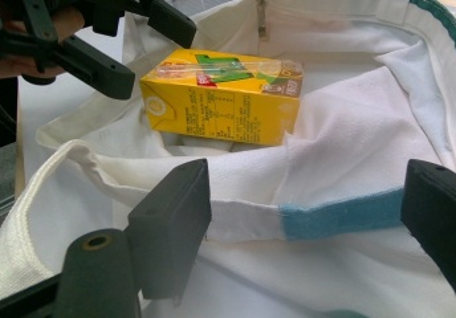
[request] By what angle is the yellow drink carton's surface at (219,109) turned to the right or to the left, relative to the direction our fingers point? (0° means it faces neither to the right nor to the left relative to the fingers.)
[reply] left by 6°
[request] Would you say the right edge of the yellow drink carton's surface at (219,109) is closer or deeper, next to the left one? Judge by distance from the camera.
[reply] closer
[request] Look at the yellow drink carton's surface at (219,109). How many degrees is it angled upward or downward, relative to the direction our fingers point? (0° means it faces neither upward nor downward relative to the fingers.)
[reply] down by 16°
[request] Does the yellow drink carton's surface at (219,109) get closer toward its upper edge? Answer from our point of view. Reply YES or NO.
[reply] YES
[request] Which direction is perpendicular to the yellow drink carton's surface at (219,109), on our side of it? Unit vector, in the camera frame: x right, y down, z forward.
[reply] (-0.25, 0.56, -0.79)
